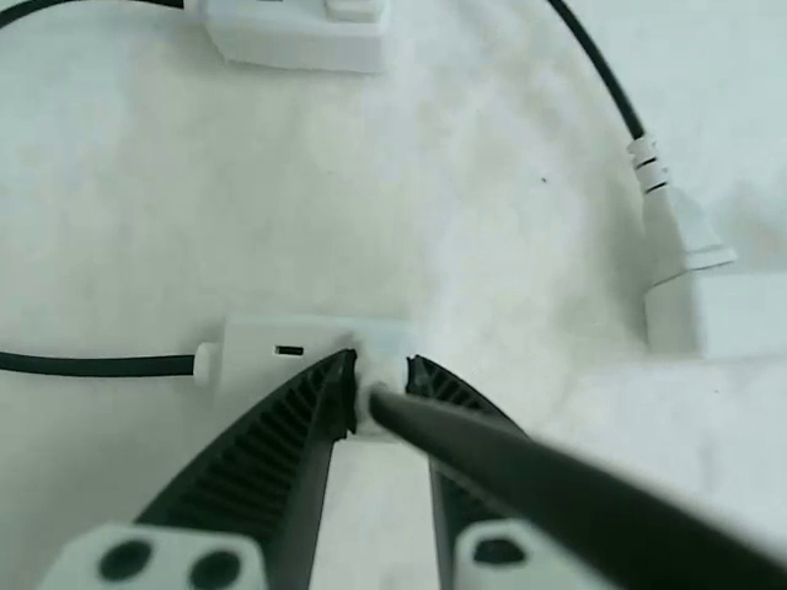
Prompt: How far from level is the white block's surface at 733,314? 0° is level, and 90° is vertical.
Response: 3 deg

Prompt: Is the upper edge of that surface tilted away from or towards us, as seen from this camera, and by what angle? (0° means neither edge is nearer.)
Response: away by 1 deg

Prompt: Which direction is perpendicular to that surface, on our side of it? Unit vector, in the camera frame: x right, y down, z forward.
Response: (0.02, -0.04, -1.00)

